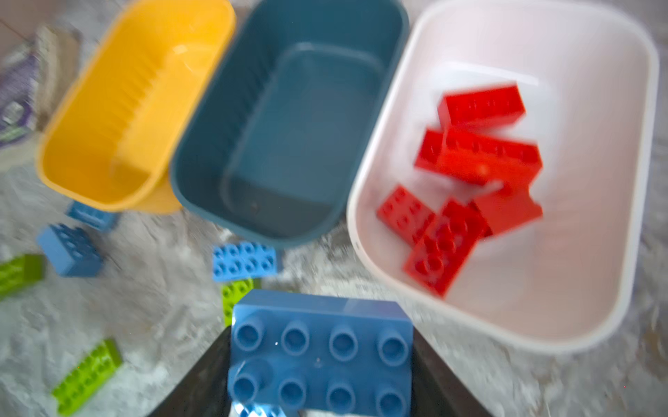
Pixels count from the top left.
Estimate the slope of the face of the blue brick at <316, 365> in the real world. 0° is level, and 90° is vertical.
9 degrees
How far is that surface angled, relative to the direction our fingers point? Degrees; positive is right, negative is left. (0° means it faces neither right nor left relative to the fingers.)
-7
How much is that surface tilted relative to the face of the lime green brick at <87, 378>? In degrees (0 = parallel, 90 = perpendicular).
5 degrees
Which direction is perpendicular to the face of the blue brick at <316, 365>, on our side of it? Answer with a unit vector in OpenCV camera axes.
(-0.02, -0.12, -0.99)
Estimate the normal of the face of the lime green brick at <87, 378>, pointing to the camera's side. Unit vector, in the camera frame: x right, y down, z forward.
(-0.03, -0.21, -0.98)
